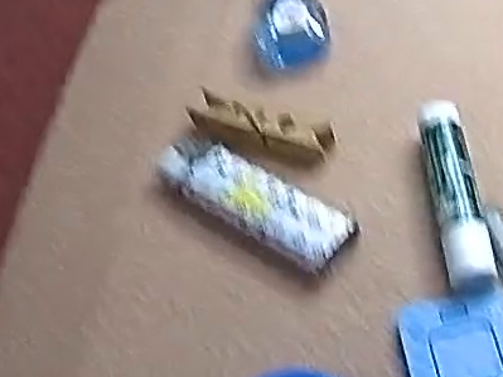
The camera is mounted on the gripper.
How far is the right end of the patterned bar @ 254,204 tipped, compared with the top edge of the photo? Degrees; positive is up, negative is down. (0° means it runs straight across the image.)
-32

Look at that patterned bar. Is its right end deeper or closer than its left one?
closer

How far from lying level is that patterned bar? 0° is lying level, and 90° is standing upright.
0 deg

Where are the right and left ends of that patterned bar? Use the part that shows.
342,258 and 166,149

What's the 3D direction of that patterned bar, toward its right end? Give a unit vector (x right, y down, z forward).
[0.71, 0.43, -0.55]

